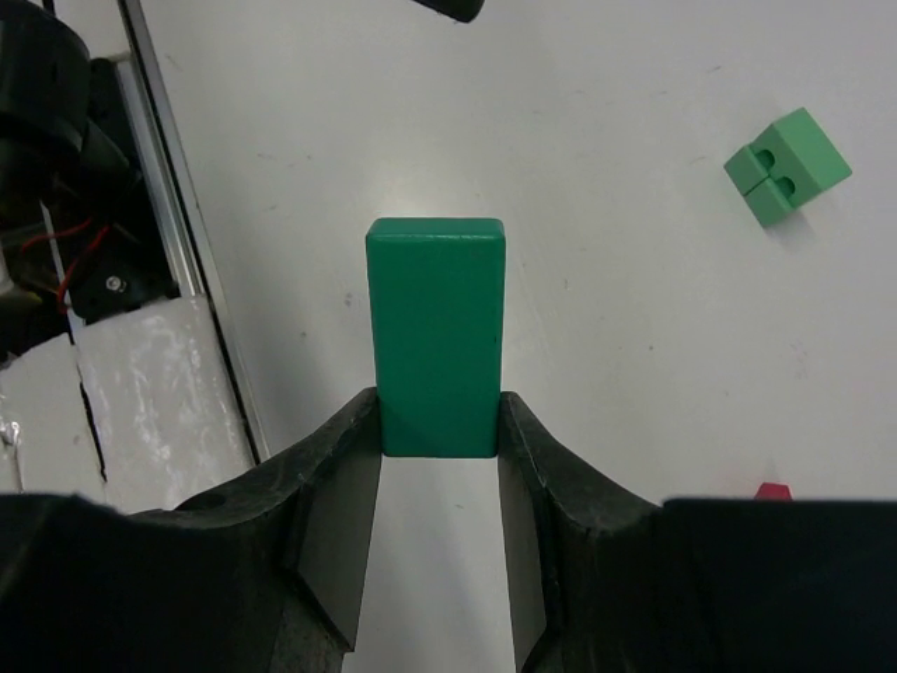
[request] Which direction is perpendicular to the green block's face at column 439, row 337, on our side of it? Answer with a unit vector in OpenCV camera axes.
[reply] x=-0.06, y=0.42, z=-0.91
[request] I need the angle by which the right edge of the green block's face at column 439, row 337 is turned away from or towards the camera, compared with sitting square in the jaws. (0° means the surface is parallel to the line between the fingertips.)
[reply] 2° towards
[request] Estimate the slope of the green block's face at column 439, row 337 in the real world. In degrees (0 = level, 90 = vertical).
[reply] 37°
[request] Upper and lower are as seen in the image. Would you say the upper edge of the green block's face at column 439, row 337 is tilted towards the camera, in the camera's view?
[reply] yes
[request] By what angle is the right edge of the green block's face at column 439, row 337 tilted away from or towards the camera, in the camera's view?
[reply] 5° towards
